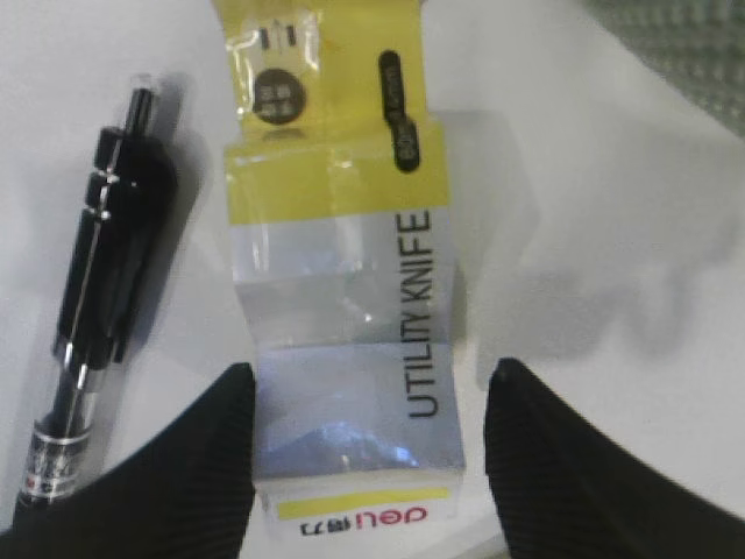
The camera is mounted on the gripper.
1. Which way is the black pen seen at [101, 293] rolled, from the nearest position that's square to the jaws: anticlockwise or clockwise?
clockwise
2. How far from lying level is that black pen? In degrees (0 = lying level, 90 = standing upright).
0°
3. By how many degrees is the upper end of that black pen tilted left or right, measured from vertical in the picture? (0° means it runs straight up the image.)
14° right
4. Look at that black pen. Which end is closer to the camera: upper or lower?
upper
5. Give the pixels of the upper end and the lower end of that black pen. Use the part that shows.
[153, 89] and [44, 521]
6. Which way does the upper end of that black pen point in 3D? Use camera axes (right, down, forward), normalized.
x=0.34, y=-0.90, z=-0.27
